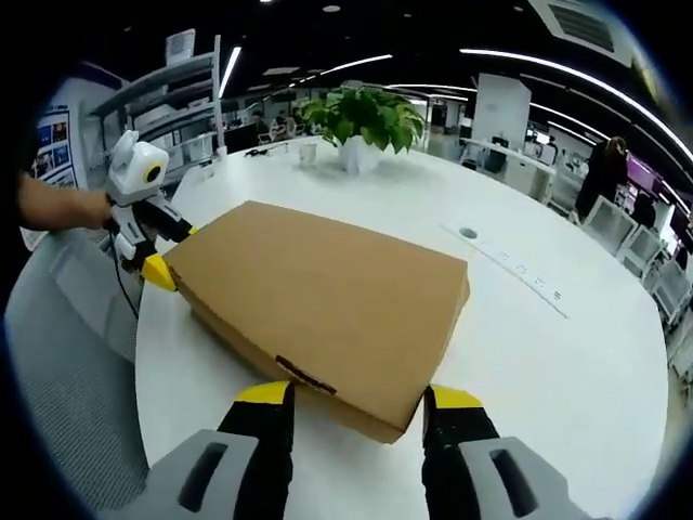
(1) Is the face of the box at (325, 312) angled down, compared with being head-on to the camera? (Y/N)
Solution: N
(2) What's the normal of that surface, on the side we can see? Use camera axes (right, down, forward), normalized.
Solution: [-0.02, -0.80, -0.60]
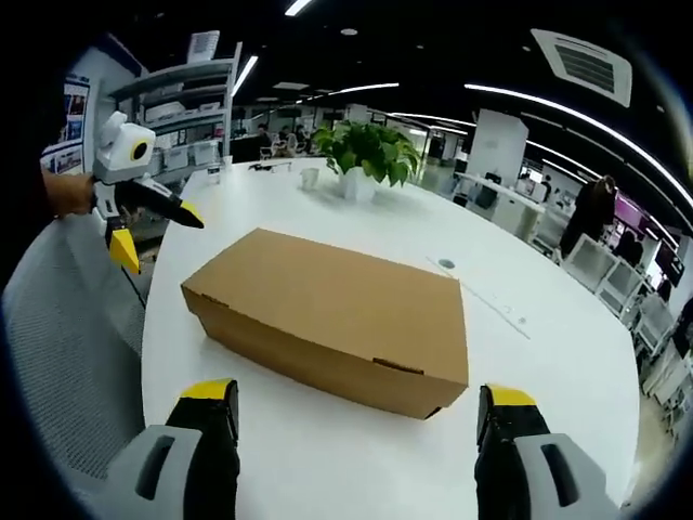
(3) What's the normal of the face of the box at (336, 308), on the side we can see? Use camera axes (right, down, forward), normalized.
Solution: [0.11, -0.85, -0.52]
